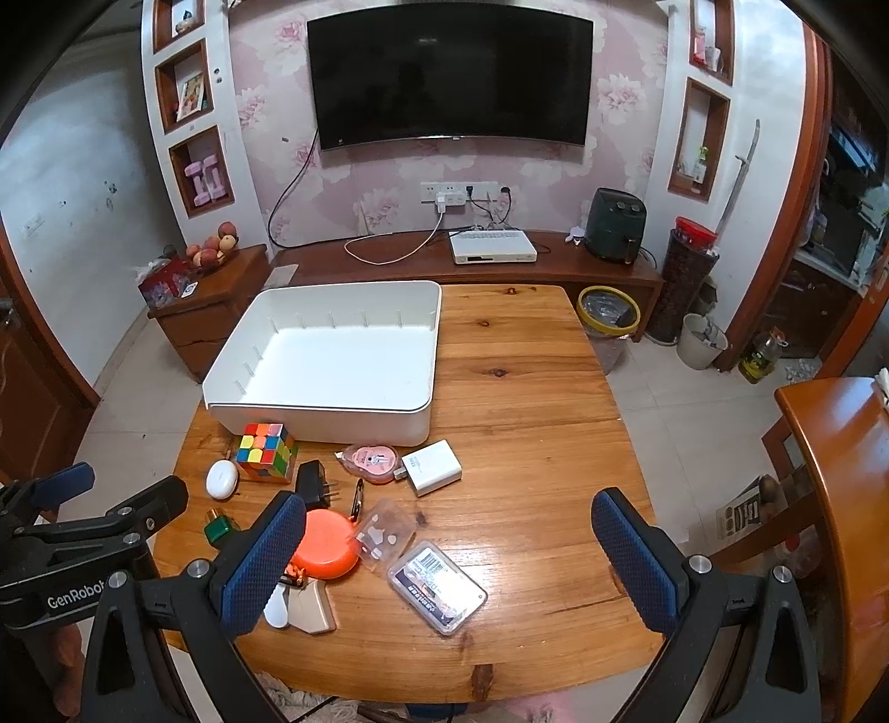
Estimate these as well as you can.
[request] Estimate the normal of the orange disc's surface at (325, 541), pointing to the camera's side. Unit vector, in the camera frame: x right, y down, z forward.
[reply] (0.09, -0.76, -0.65)
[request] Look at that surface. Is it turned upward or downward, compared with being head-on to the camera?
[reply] upward
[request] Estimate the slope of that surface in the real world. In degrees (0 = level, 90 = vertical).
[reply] 8°
